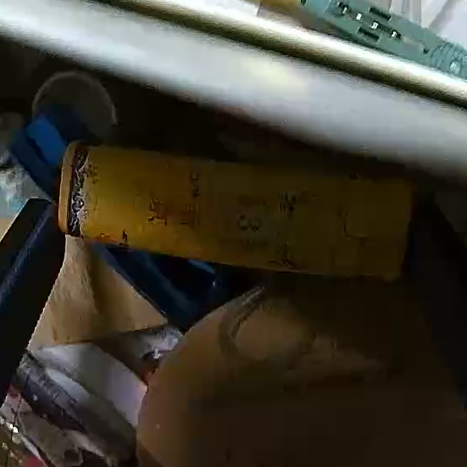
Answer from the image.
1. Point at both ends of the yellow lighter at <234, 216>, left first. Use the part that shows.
<58, 188> and <411, 232>
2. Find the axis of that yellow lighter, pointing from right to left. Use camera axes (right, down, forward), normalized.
[-0.99, -0.13, 0.03]
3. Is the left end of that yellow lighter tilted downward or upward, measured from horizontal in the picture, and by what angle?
7° up.
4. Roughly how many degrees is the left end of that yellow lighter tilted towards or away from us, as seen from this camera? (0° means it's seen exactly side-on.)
2° away.
